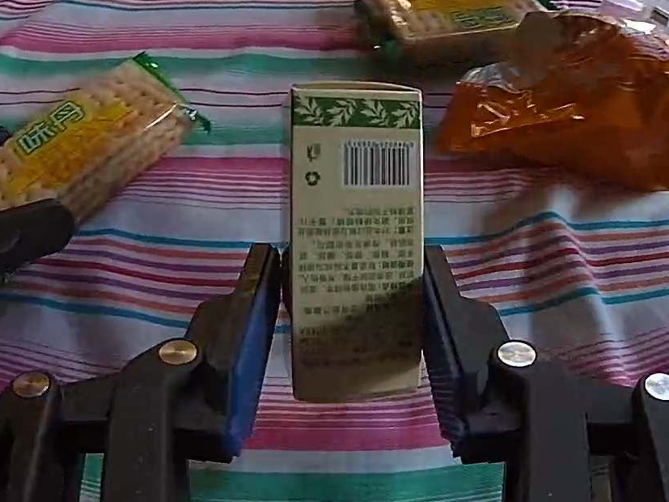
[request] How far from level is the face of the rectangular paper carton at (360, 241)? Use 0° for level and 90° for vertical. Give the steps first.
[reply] Normal (right, down, forward): (0.12, 0.05, -0.99)
Up: (-0.01, -0.48, -0.88)
Result: 33°.
